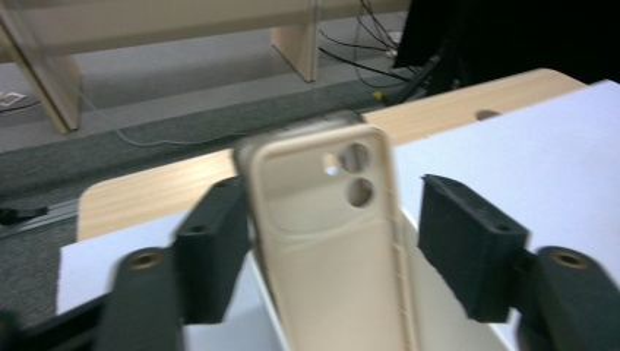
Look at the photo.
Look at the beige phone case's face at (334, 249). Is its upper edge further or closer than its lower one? closer
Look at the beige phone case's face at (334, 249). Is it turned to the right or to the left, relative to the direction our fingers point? to the right
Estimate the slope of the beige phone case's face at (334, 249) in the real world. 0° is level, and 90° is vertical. 53°
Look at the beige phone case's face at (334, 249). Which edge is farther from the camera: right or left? the right edge
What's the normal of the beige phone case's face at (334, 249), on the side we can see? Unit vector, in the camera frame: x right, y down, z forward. [0.26, 0.14, -0.96]
